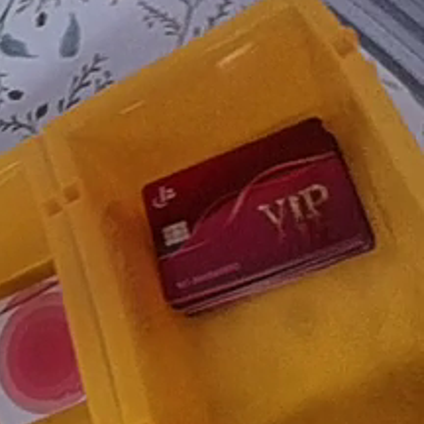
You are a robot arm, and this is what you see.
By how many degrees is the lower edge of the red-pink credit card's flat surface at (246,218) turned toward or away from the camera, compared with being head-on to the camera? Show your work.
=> Normal (right, down, forward): [-0.24, -0.37, -0.90]
Result: 22 degrees toward
